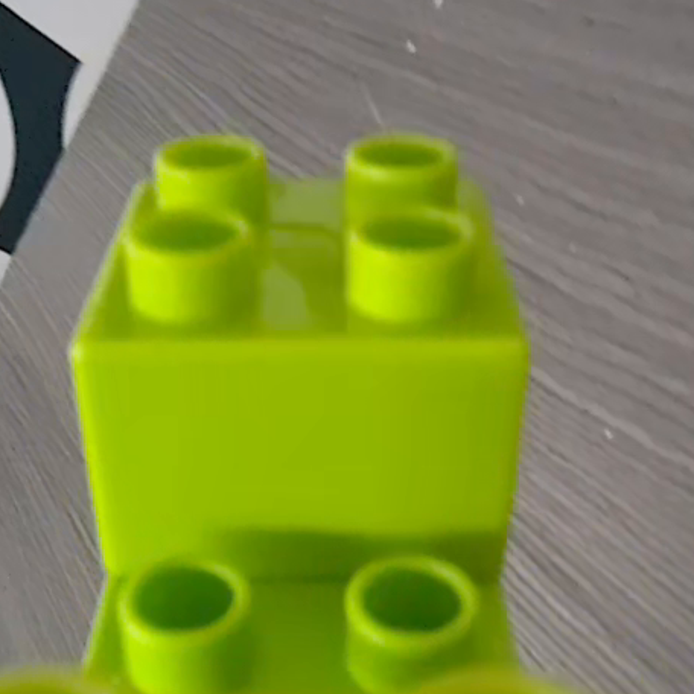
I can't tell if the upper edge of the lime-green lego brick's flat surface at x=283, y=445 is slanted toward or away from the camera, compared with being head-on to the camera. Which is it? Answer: Toward.
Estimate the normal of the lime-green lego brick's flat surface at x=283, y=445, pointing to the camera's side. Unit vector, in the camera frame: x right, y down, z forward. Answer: x=0.03, y=0.35, z=-0.94
